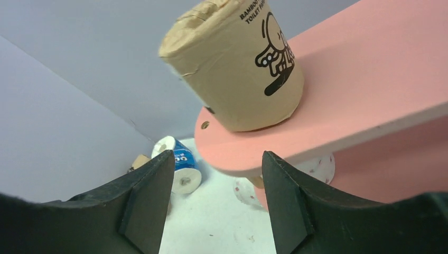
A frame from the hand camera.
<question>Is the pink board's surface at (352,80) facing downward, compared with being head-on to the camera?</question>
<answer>no</answer>
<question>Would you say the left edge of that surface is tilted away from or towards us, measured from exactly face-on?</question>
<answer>away</answer>
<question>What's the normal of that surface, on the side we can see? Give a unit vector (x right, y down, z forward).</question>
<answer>x=-0.55, y=-0.57, z=-0.61</answer>
